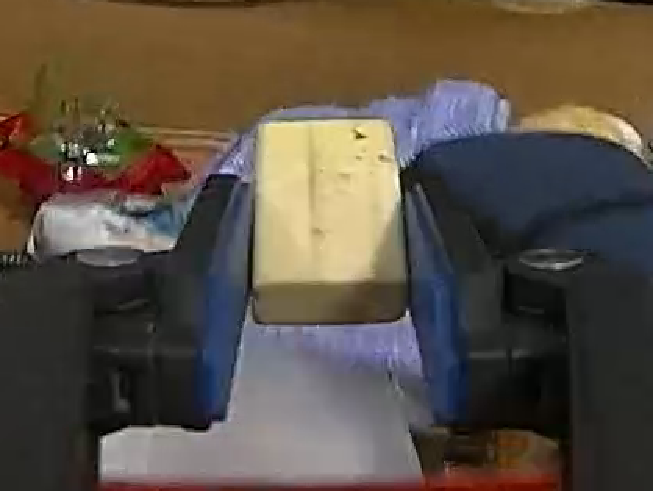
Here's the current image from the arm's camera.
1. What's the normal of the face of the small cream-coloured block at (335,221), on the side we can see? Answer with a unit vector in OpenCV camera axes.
(-0.01, -0.51, -0.86)
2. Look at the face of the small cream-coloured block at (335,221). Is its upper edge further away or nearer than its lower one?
Further away.
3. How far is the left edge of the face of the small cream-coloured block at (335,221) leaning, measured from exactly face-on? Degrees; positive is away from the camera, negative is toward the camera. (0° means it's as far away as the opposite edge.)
0
